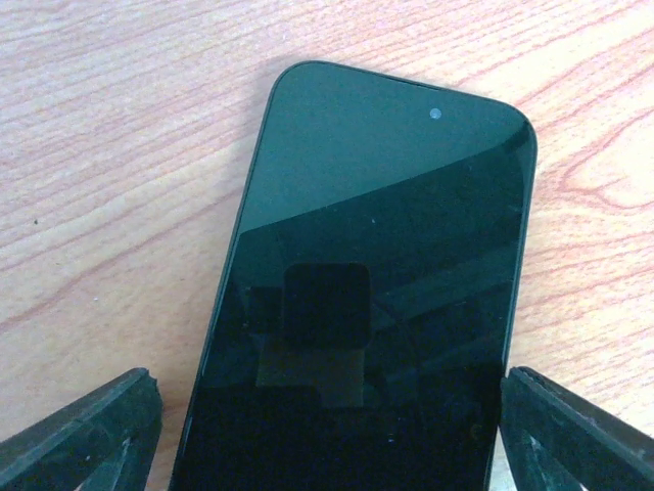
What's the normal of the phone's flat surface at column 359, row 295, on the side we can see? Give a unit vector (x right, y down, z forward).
[0.05, -0.17, -0.98]
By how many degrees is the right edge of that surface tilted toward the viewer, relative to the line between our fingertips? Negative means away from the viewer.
-3
